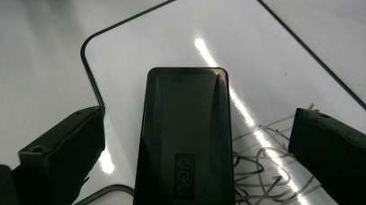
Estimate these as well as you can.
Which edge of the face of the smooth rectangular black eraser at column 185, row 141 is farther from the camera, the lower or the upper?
The upper edge.
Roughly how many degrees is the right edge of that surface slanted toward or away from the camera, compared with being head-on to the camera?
Toward the camera by 2°.
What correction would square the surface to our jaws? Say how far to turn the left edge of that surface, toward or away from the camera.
Turn it toward the camera by 5°.
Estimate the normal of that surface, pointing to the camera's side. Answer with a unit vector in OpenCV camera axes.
(-0.05, -0.35, -0.94)
